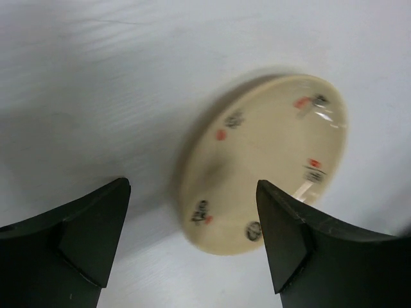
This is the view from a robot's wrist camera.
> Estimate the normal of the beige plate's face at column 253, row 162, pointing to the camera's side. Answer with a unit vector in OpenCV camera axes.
x=0.48, y=0.46, z=-0.75
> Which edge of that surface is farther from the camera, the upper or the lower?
The lower edge.
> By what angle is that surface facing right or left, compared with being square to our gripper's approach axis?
29 deg right.
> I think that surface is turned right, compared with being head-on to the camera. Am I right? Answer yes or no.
Yes.
